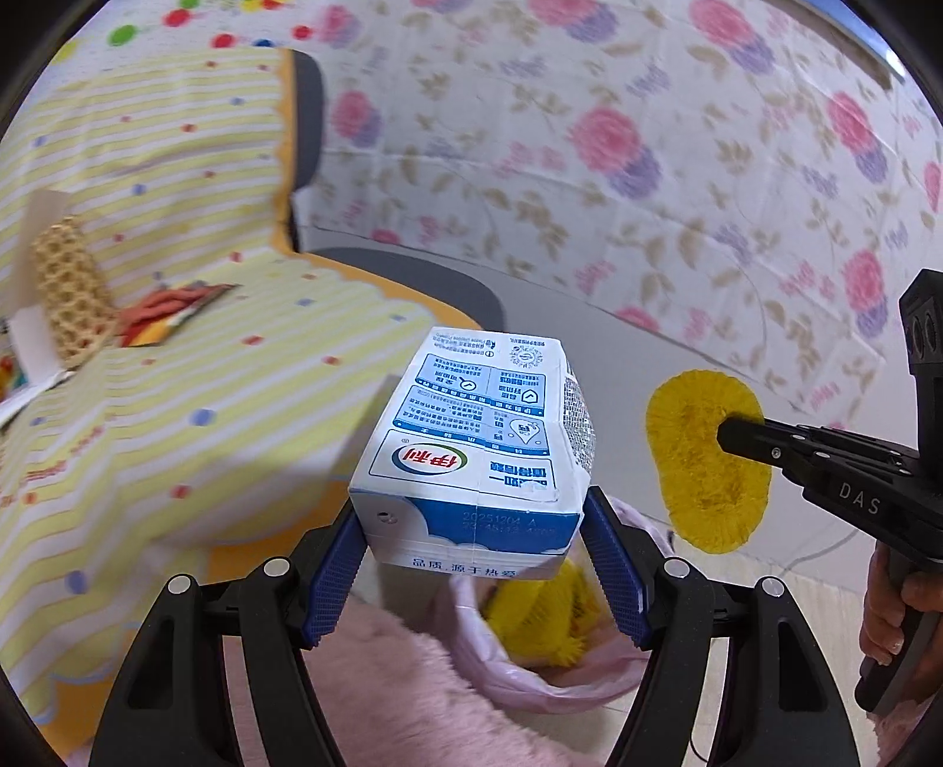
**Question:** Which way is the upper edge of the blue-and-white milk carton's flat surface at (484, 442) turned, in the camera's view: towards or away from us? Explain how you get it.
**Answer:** Normal (right, down, forward): x=0.13, y=-0.85, z=-0.51
Result: Away.

